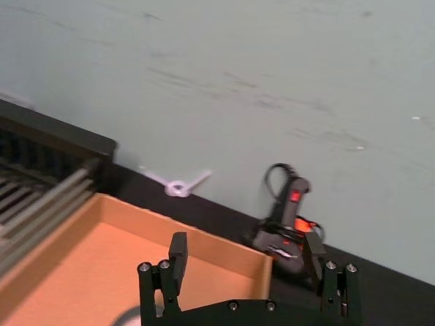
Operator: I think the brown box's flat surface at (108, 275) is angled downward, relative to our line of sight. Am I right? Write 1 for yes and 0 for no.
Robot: 0
